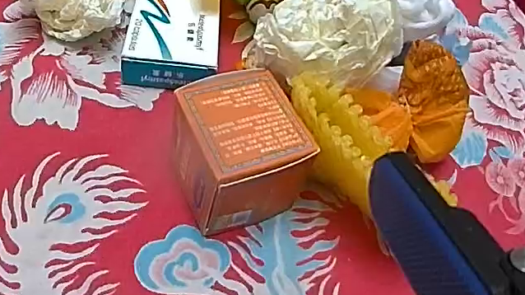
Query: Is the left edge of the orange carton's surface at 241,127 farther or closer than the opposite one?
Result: Closer
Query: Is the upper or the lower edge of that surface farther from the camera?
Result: The upper edge
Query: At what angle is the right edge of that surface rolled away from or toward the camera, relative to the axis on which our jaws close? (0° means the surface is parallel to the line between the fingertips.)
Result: 3° away from the camera
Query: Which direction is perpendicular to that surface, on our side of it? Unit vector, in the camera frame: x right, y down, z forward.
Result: [0.20, -0.59, -0.78]
